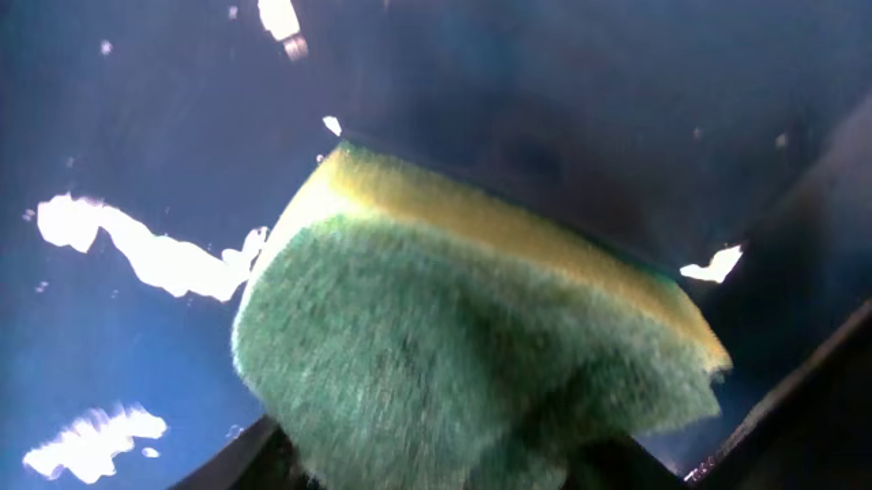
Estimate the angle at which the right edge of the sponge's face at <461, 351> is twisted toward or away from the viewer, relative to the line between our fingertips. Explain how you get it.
Normal (right, down, forward): x=0.01, y=0.25, z=-0.97
Line between the fingertips: x=1.00, y=0.01, z=0.00
Result: 1° away

